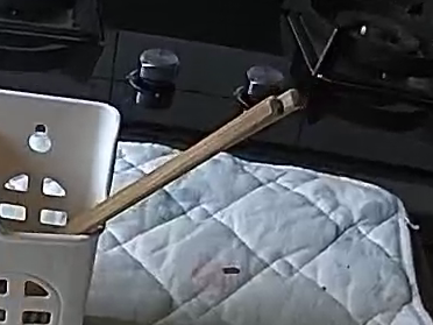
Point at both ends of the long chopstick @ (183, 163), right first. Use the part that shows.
(299, 92) and (66, 233)
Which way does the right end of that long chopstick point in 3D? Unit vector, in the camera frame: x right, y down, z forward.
(0.69, -0.39, -0.61)
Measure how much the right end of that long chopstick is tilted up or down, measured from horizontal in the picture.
up by 31 degrees
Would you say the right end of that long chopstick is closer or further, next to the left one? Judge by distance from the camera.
closer
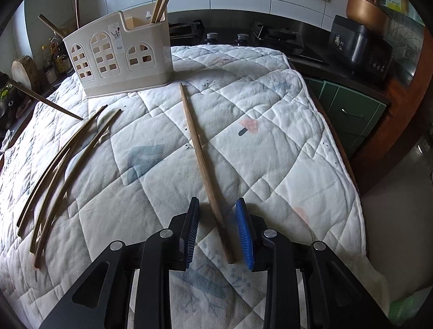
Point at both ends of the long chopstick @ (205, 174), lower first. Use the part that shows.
(232, 263) and (180, 83)
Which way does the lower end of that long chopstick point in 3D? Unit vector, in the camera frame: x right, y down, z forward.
(0.28, 0.80, -0.53)
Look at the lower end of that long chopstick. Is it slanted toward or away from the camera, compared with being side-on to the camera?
toward the camera
